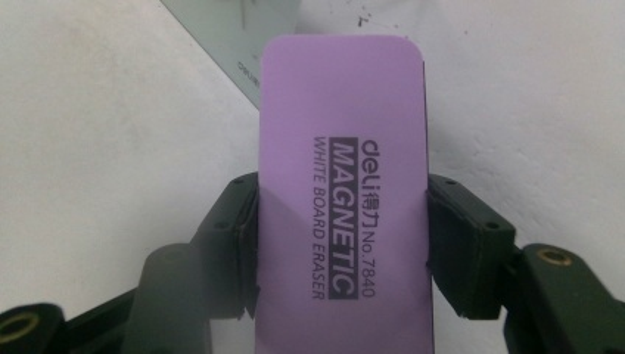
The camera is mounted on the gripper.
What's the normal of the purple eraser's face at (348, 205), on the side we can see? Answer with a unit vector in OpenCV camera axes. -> x=-0.05, y=-0.06, z=-1.00
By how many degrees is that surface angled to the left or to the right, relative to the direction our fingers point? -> left by 3 degrees
